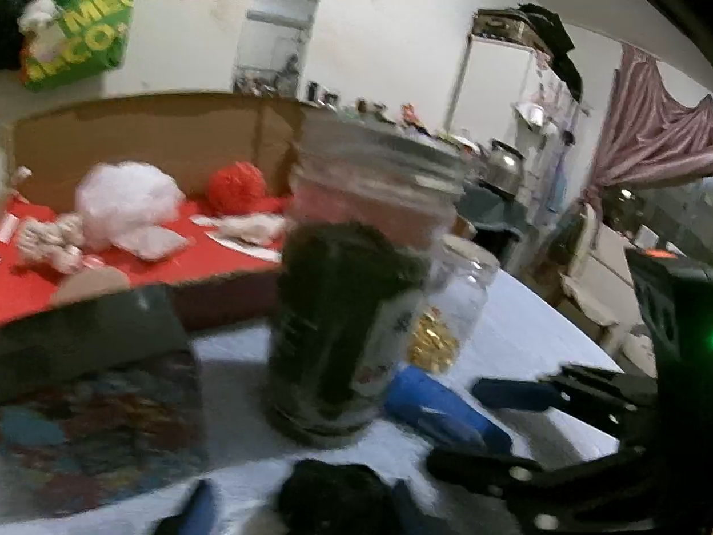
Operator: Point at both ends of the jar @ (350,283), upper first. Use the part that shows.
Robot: (390,126) and (306,442)
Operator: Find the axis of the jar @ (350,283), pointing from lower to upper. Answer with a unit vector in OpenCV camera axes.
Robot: [0.25, -0.91, -0.34]
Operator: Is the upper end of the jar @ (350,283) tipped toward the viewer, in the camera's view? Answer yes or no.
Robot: yes
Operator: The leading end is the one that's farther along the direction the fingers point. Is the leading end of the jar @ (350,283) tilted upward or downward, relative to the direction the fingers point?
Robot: down
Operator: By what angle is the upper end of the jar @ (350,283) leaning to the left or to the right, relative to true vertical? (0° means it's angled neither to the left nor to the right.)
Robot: left by 1 degree
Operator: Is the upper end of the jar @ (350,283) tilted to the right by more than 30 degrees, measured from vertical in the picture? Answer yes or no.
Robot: no
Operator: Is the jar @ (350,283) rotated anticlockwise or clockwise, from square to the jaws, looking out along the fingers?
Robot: clockwise
